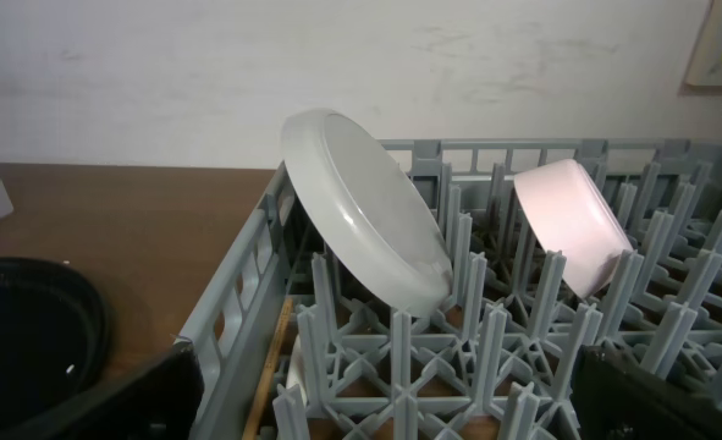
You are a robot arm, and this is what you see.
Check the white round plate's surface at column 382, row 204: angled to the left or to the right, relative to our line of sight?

right

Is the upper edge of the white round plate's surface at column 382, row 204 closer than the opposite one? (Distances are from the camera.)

no

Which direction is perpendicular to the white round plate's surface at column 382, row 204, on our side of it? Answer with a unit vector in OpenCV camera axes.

(0.76, -0.53, -0.37)

